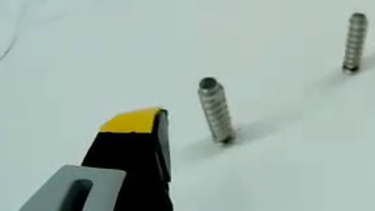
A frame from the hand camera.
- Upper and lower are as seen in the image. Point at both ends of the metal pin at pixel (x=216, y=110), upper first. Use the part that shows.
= (x=208, y=77) and (x=225, y=143)
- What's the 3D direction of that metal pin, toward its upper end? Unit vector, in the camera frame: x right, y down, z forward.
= [-0.20, -0.66, -0.73]
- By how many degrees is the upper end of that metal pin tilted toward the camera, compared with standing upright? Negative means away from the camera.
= -1
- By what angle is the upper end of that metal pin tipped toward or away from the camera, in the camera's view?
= Toward the camera by 50°.
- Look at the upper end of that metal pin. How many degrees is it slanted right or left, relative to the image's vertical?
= Left by 15°.
